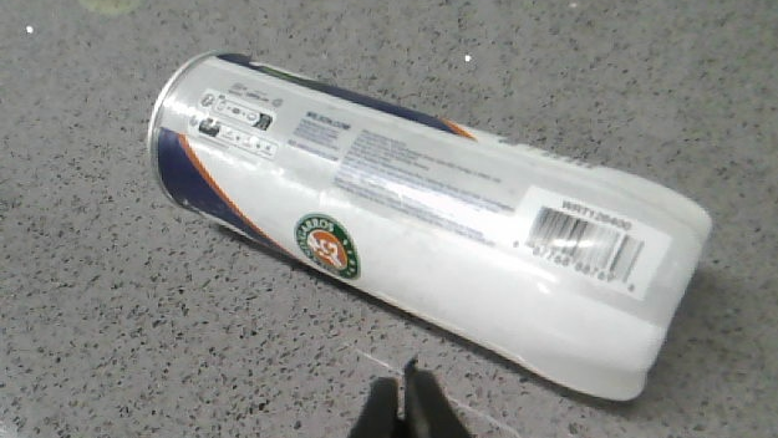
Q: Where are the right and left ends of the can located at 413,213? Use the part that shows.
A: 672,320 and 155,106
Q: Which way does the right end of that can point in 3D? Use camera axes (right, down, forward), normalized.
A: [0.86, 0.36, -0.37]
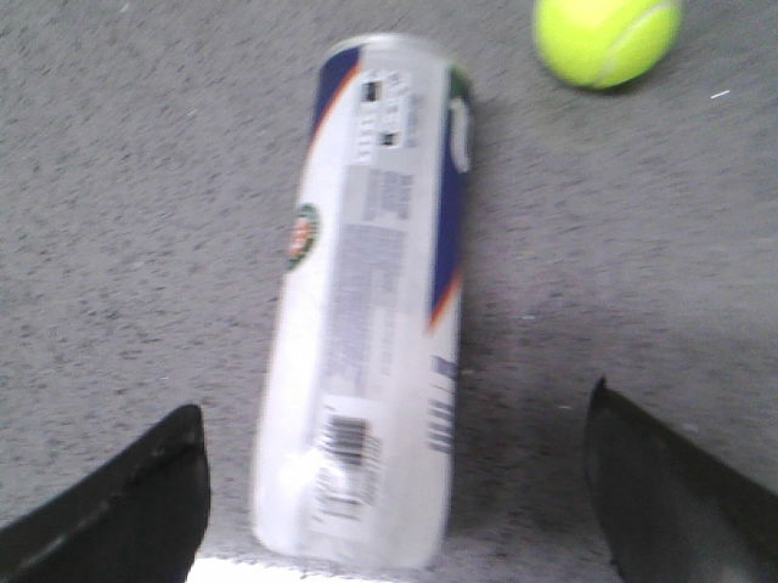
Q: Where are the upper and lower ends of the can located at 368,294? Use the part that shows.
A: 407,36 and 328,560
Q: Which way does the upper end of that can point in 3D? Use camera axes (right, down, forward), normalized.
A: [0.13, -0.94, 0.30]
